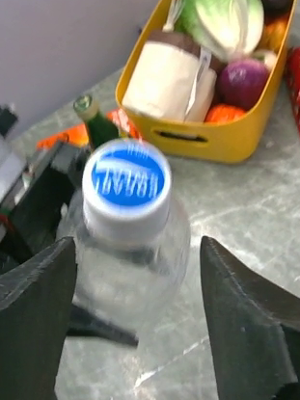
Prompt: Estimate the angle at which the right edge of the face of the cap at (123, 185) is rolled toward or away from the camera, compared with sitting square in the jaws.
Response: Away from the camera by 4 degrees.

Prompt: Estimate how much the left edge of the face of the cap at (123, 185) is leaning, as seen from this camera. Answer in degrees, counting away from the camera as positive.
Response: 0

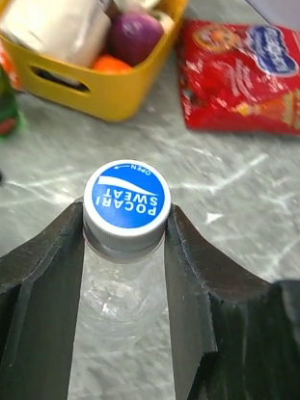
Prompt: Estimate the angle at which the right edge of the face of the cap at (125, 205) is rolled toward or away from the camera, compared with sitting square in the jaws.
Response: Away from the camera by 8 degrees.

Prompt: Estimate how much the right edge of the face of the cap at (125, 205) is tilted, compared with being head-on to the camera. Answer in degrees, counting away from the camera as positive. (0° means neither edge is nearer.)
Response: 7

